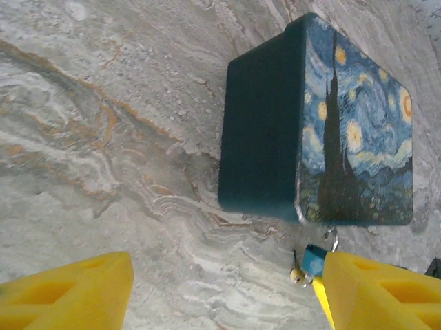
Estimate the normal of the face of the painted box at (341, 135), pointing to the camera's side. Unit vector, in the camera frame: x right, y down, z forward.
(0.61, -0.06, -0.79)

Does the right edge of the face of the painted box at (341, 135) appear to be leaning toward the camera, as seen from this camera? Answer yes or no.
no

